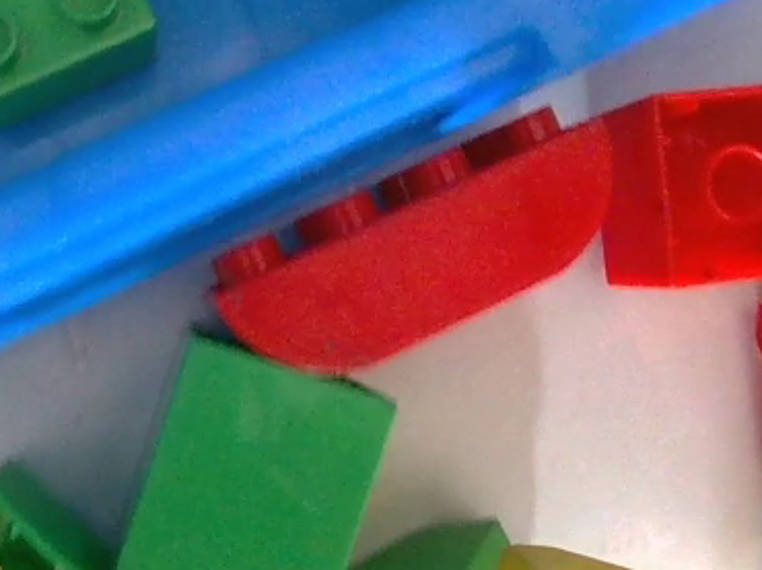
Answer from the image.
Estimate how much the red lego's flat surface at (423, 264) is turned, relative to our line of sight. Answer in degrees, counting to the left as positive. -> -19
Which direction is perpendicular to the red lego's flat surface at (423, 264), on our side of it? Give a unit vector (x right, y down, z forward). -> [0.28, 0.01, -0.96]
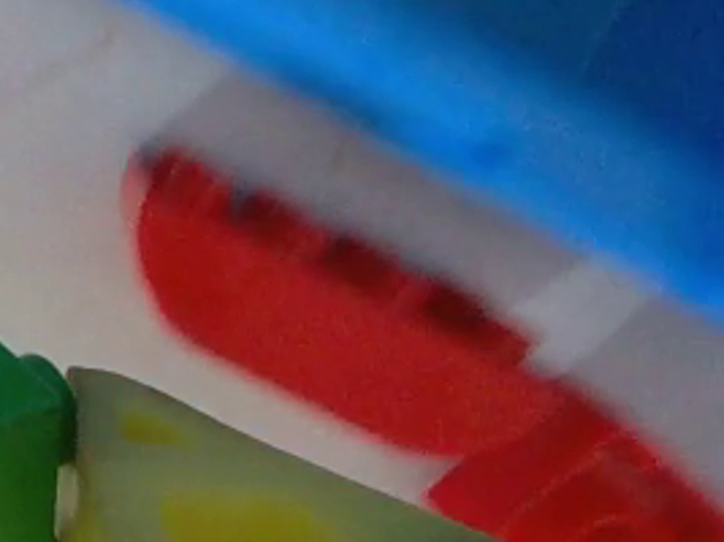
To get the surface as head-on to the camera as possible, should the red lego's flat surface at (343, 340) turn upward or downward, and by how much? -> turn it 20 degrees up
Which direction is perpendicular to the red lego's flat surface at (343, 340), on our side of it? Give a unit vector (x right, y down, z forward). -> [0.25, 0.28, -0.93]
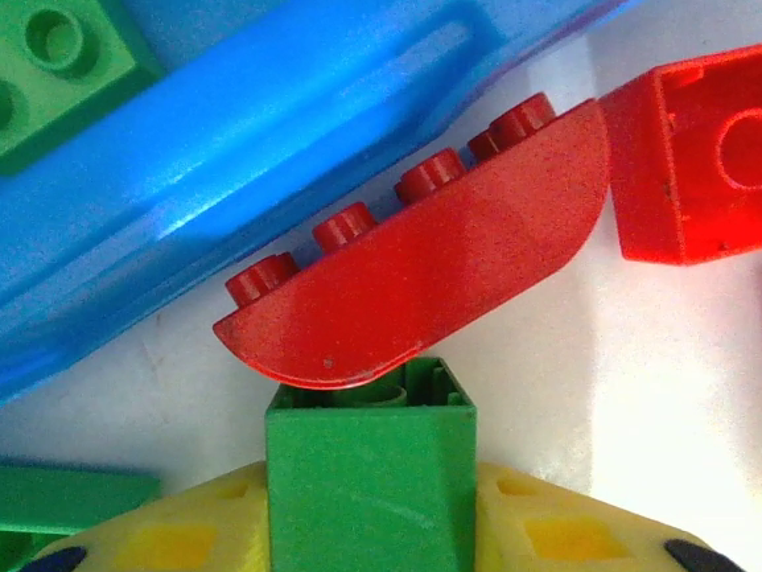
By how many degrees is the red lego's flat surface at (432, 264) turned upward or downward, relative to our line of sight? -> 4 degrees down
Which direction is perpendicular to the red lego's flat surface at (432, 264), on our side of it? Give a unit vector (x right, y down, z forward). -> [0.06, 0.10, -0.99]
